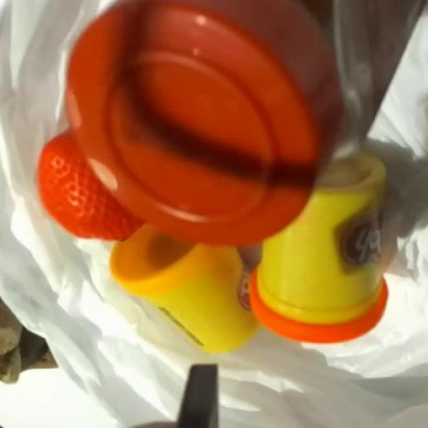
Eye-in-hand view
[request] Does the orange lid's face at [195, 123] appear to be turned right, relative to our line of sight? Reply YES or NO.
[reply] NO
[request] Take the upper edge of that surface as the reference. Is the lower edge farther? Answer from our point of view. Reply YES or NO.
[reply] YES
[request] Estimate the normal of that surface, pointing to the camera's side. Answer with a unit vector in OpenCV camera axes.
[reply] [-0.36, 0.57, -0.73]
